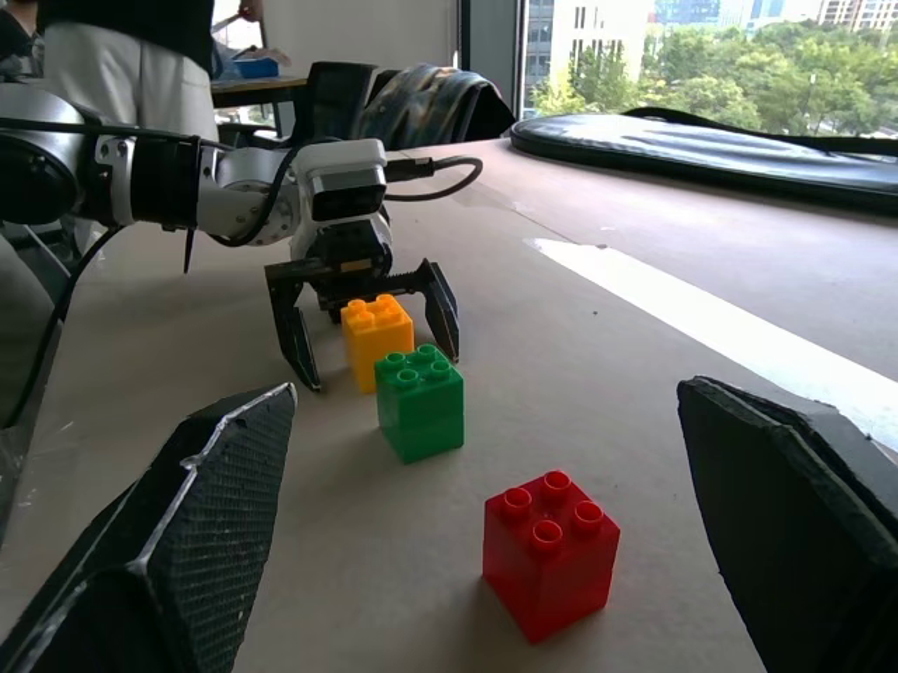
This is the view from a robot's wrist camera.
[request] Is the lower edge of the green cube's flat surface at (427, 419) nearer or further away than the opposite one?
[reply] Further away.
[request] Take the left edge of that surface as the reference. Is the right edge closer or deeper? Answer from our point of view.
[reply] Deeper.
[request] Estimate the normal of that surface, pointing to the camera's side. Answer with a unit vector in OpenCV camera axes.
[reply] (0.40, 0.37, -0.84)
